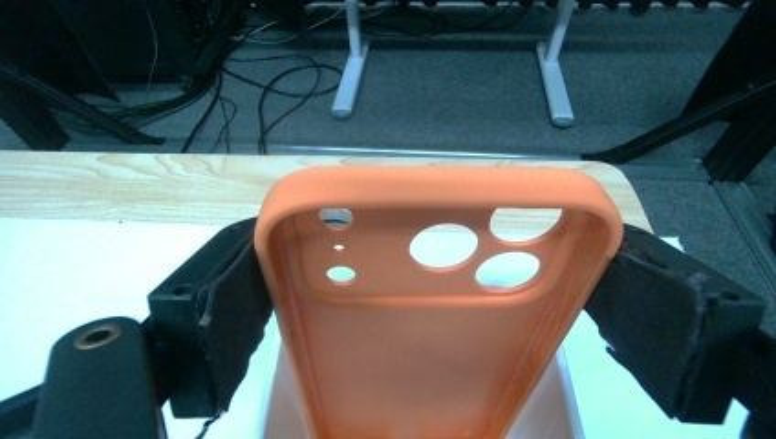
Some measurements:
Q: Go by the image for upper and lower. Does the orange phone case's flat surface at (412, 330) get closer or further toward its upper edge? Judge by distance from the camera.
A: Closer
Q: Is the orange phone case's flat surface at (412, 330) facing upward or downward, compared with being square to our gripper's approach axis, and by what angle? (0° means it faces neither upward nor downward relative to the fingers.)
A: 19 degrees downward
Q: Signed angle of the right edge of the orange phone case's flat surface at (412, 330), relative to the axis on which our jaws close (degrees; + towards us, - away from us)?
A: 0
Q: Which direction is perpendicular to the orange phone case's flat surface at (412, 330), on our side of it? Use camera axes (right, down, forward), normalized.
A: x=0.00, y=0.59, z=-0.80
